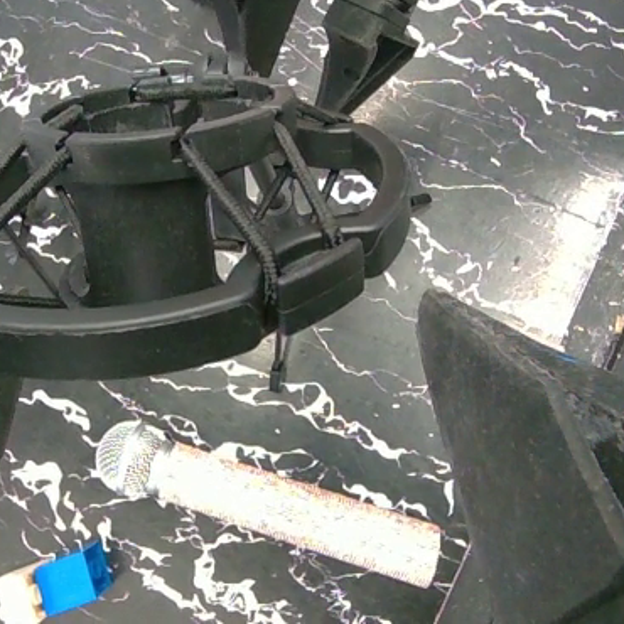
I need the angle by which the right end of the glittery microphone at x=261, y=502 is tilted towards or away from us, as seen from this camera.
towards by 2 degrees
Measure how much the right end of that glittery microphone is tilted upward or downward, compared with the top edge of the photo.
down by 18 degrees
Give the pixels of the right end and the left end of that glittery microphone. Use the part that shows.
x=438, y=560 and x=98, y=447
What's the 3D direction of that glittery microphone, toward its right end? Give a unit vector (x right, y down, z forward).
x=0.96, y=0.26, z=-0.04
